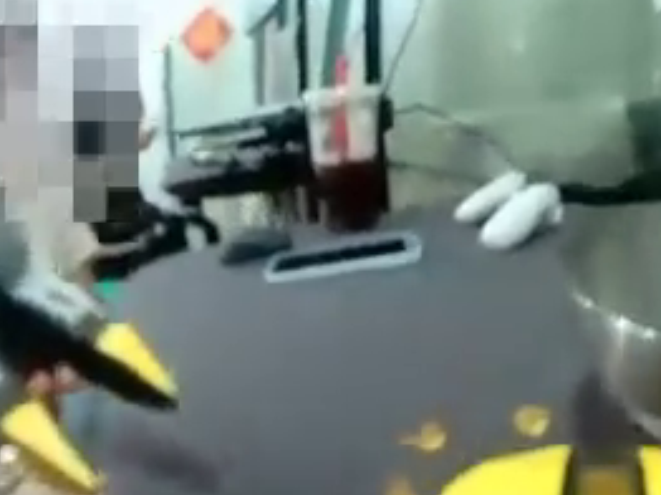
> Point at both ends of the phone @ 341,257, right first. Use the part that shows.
421,242 and 262,271
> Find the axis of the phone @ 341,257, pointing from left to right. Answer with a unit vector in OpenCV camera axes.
[0.98, -0.17, 0.01]
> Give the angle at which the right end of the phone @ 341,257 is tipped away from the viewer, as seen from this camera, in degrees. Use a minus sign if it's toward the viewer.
2
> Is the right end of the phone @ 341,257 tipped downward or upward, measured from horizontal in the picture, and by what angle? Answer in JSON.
{"direction": "up", "degrees": 10}
